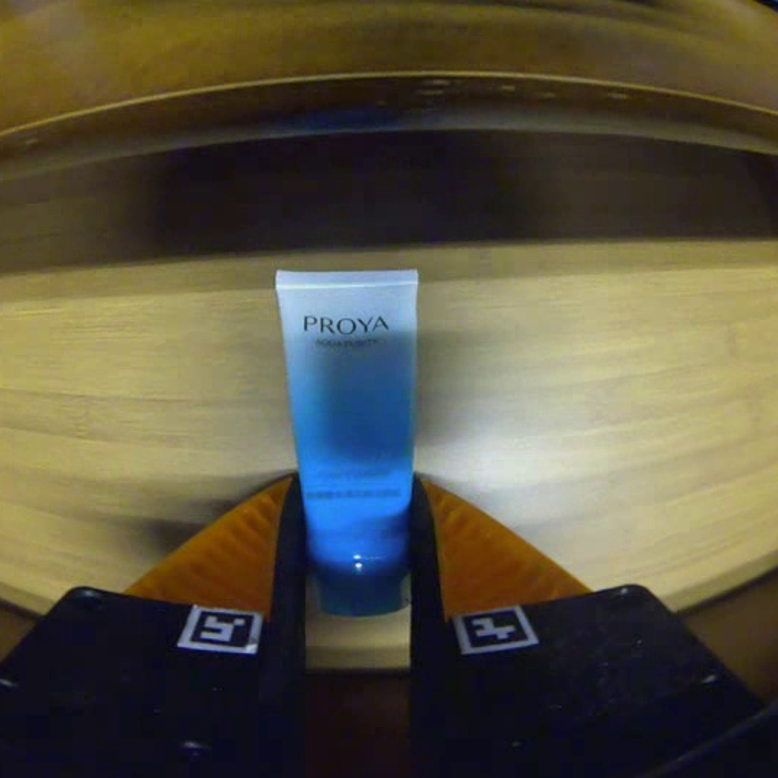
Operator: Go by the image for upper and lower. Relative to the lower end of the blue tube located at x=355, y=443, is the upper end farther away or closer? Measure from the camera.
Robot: closer
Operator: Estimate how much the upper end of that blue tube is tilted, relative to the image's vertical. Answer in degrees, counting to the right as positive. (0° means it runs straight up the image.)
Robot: -2
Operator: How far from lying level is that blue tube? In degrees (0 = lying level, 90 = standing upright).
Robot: 20 deg
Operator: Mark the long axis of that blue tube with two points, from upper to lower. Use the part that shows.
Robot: x=351, y=269 and x=362, y=614
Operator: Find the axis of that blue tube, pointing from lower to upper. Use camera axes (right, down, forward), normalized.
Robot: (-0.01, -0.95, -0.32)
